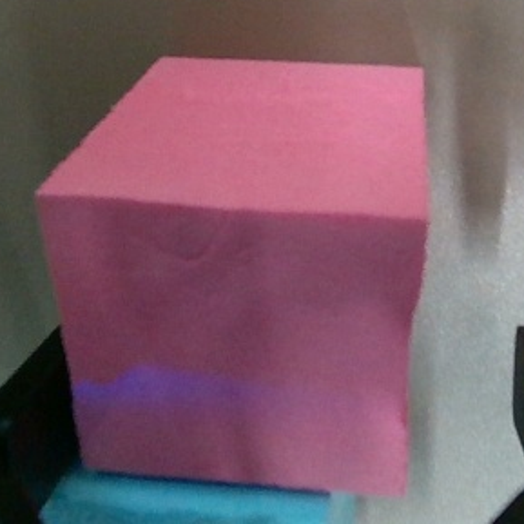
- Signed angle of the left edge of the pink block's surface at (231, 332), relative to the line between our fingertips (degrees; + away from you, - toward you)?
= 5
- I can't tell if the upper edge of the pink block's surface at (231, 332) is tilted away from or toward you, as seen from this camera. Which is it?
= Toward me.
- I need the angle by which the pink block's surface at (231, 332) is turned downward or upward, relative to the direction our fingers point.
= Downward by 16°.
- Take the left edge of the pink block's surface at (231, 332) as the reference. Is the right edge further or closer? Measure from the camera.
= Closer.
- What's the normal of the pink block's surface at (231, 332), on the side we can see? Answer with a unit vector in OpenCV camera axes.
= (-0.19, 0.56, -0.81)
